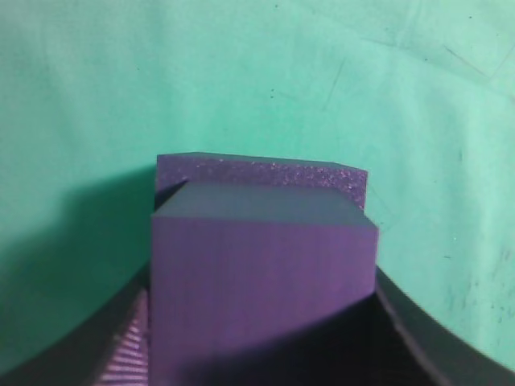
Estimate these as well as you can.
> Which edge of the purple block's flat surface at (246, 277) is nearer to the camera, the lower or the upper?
upper
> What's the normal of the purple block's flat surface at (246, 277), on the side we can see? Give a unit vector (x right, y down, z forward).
[0.02, 0.21, -0.98]
